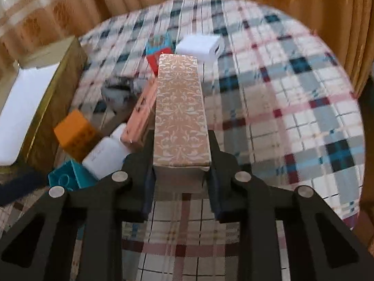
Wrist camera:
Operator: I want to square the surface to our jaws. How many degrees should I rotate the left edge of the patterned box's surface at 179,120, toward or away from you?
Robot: Turn it 1° toward me.
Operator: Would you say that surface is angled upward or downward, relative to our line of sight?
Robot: Up.
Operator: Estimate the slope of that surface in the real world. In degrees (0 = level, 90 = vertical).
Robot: 19°.
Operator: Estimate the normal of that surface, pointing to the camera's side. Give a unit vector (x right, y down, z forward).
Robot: x=0.02, y=-0.49, z=-0.87
